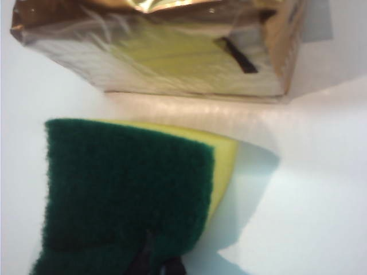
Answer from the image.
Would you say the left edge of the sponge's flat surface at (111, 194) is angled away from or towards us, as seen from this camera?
Away.
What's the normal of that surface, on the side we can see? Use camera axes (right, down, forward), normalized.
[-0.35, -0.09, -0.93]
